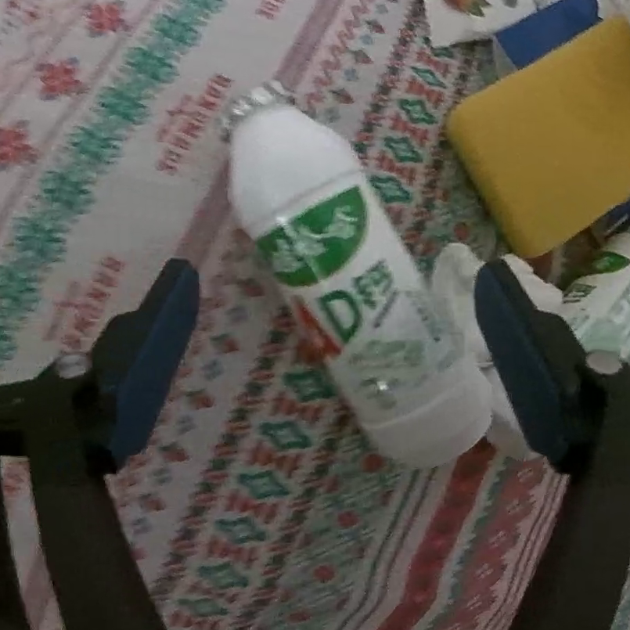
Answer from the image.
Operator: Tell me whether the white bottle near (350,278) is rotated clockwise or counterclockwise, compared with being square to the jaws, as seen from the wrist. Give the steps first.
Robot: Ends: upper (249,92); lower (456,457)
Axis, lower to upper (right, down, forward): [-0.48, -0.87, -0.08]
Fingers: [0.03, -0.58, 0.81]
Result: Counterclockwise.
